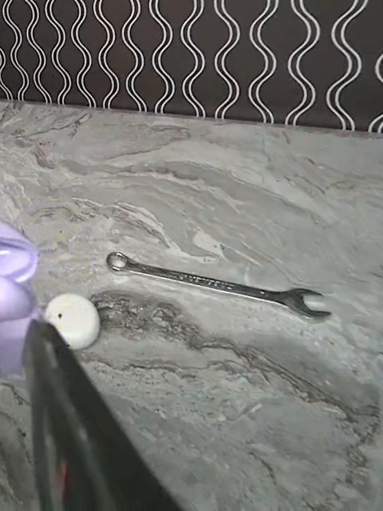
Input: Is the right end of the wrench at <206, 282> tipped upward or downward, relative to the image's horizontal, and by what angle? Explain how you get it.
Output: Ends: right <330, 308>; left <106, 261>
Result: 12° downward
